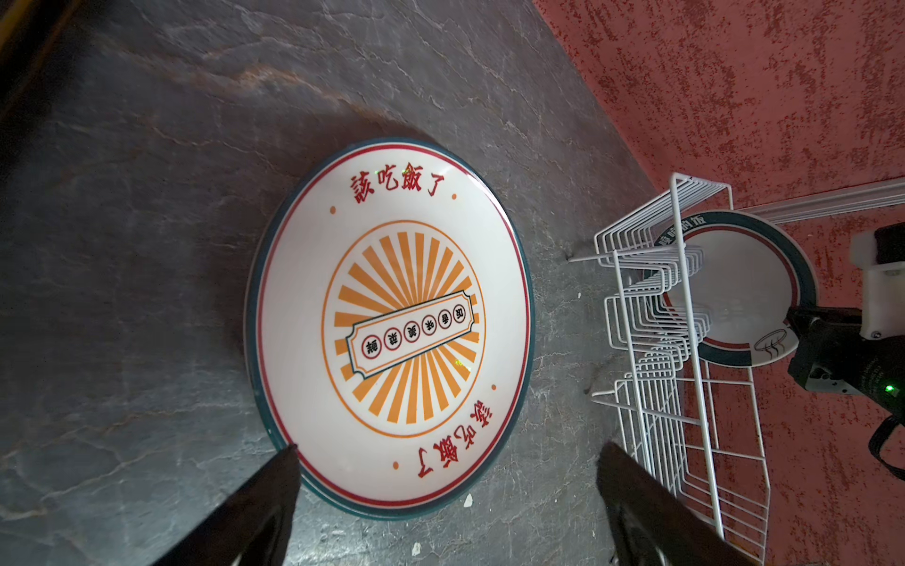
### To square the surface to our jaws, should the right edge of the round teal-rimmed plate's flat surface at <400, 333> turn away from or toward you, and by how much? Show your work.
Normal (right, down, forward): [0.68, -0.09, -0.73]
Line between the fingertips: [1.00, 0.00, 0.02]
Result: turn it 41° toward me

